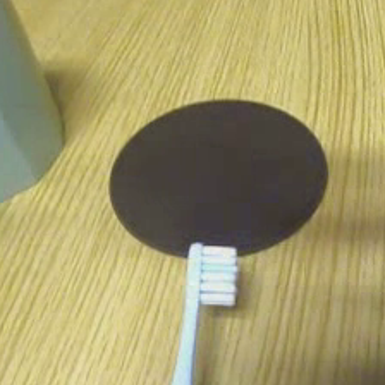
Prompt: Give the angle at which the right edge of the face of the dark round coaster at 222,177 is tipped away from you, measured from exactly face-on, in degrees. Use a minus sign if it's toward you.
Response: -6

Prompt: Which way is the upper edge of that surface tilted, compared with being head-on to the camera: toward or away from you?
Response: Away

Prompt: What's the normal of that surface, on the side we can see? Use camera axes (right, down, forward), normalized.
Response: x=-0.13, y=-0.62, z=-0.77

